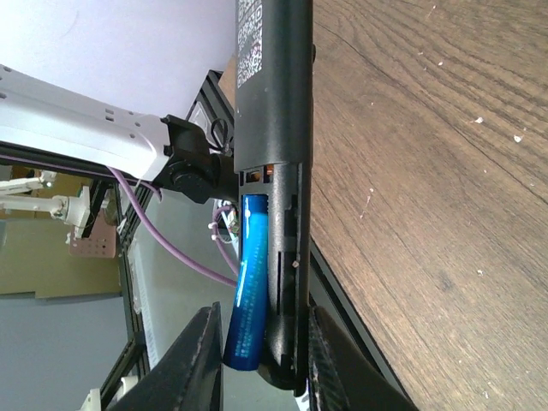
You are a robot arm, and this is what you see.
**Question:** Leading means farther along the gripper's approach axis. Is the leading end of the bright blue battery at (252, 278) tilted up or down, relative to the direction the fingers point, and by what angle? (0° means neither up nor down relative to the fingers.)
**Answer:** 52° up

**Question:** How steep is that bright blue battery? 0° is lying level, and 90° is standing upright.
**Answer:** 2°

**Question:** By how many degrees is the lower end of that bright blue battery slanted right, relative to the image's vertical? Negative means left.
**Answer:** -4

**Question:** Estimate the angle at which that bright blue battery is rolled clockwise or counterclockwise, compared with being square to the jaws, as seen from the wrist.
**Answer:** 4° clockwise

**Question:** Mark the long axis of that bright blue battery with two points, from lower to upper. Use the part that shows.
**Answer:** (246, 370) and (257, 194)

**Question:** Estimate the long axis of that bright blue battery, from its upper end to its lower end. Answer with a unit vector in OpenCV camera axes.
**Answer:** (-0.05, 0.97, -0.22)

